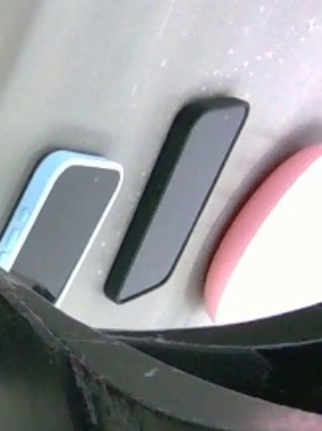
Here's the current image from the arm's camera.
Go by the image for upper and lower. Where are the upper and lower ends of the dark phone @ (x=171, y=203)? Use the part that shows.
(x=222, y=94) and (x=122, y=305)
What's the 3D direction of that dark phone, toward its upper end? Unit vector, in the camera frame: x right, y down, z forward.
(0.37, -0.86, -0.34)
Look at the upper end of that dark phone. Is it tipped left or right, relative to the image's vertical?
Right.
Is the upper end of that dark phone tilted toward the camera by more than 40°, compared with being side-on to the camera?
No.
